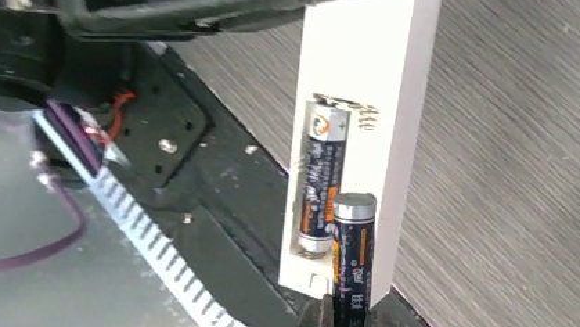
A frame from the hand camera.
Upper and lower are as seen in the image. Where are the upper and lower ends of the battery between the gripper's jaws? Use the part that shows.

330,104 and 311,256

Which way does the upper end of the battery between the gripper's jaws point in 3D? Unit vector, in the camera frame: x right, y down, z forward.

[0.11, -0.96, -0.25]

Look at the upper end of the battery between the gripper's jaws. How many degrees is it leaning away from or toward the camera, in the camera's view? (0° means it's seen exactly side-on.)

toward the camera by 16°

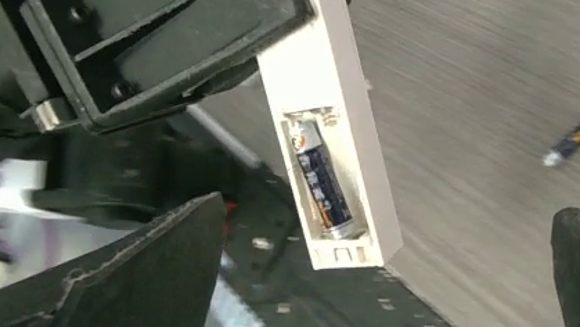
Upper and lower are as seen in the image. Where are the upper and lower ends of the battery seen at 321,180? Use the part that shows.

299,120 and 344,240

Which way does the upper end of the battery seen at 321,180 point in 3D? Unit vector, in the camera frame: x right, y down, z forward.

[-0.35, -0.93, -0.14]

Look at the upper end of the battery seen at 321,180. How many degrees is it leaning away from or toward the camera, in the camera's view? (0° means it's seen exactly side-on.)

toward the camera by 11°

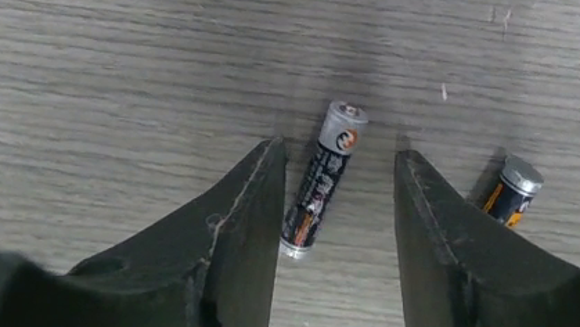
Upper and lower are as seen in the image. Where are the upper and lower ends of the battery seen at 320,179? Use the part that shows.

352,105 and 287,255

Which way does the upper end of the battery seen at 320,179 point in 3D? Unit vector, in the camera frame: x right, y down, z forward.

[0.33, -0.82, -0.46]

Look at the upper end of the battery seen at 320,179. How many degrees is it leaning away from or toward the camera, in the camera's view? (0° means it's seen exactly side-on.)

toward the camera by 28°

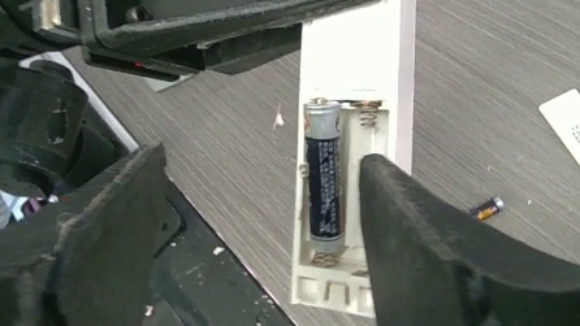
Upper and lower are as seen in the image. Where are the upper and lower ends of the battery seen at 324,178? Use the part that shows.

320,99 and 329,260

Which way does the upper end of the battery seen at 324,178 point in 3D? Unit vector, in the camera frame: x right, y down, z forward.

[-0.05, -0.99, -0.09]

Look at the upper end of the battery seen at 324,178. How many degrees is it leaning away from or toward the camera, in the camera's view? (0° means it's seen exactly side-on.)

toward the camera by 7°

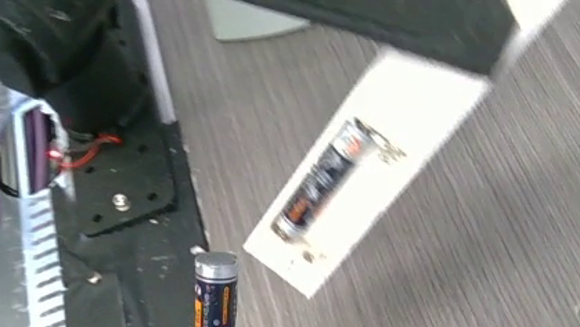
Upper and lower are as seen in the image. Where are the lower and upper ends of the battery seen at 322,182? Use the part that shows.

281,237 and 364,125

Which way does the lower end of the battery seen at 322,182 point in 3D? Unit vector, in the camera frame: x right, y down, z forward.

[-0.55, 0.78, 0.31]

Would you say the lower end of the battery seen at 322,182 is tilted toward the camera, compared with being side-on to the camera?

no

